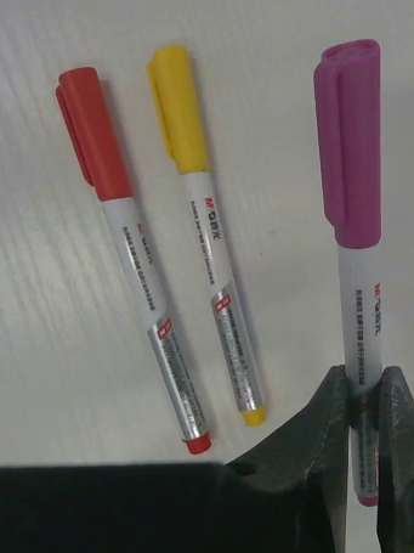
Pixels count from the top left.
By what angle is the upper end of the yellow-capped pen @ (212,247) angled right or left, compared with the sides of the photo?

Left by 14 degrees.

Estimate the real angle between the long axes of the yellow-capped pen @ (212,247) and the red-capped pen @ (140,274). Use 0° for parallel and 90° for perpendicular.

3 degrees.

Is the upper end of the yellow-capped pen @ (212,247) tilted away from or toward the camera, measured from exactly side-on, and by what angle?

Toward by 5 degrees.

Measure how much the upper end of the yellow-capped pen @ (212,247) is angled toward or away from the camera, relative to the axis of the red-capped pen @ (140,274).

Toward by 1 degree.

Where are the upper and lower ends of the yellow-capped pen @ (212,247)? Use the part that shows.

(162,45) and (257,425)

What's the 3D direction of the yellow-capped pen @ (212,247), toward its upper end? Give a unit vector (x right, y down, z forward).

x=-0.23, y=-0.97, z=-0.13

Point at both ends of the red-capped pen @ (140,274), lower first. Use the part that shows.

(203,452) and (69,68)

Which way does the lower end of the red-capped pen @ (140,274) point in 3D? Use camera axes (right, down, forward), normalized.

x=0.28, y=0.95, z=0.11

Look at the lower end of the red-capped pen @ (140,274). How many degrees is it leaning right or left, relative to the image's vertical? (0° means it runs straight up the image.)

Right by 19 degrees.

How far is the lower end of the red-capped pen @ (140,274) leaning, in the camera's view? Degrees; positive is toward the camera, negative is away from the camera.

-5

